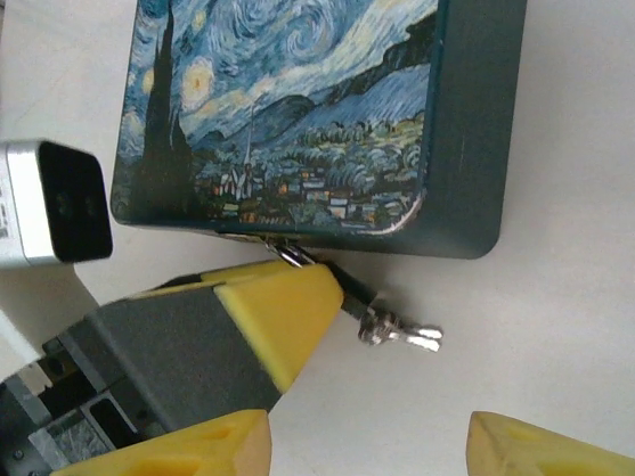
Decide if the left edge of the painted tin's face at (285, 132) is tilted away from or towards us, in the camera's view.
Away.
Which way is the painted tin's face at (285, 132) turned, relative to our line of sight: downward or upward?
Up.
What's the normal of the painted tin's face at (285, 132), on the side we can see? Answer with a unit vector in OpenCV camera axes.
x=-0.64, y=-0.15, z=-0.75
